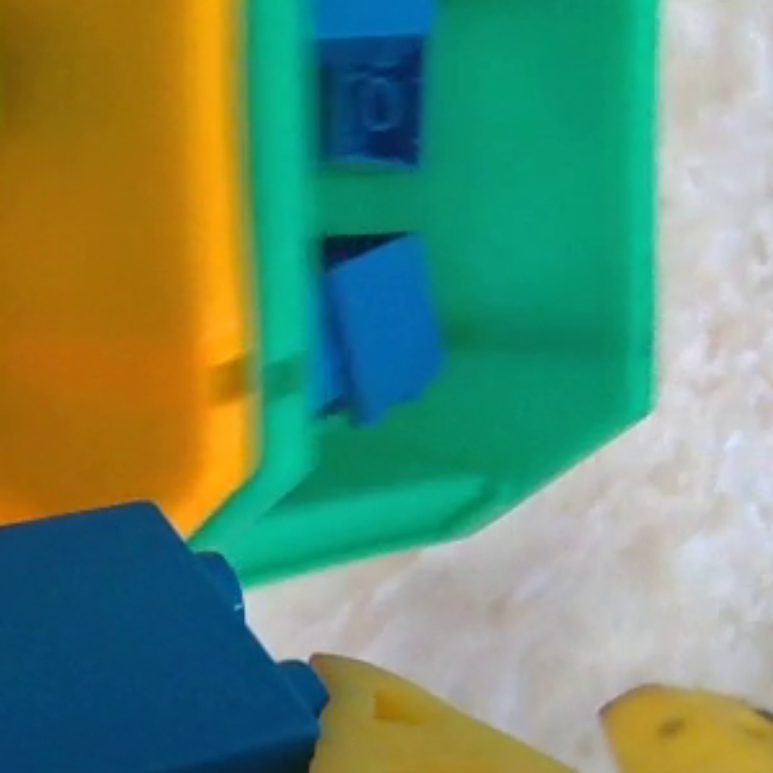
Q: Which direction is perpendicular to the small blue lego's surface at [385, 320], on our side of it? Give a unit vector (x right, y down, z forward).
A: [0.76, 0.09, -0.64]
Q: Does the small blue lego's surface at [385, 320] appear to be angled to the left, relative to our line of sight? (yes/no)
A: no
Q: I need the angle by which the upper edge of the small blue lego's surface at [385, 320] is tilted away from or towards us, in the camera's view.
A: towards by 4°
